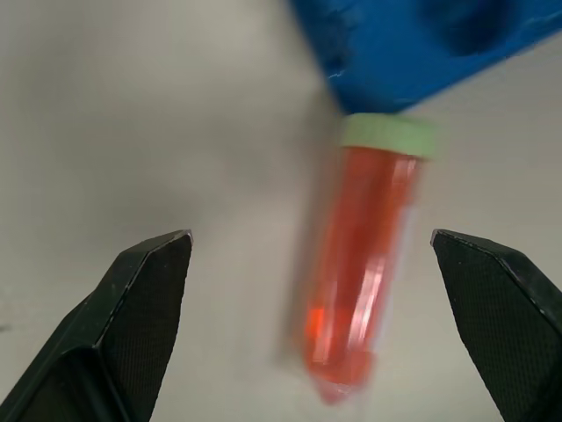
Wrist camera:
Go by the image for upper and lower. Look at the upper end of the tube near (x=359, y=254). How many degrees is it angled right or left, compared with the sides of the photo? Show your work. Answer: Ends: upper (x=395, y=115); lower (x=320, y=398)
Result: 15 degrees right
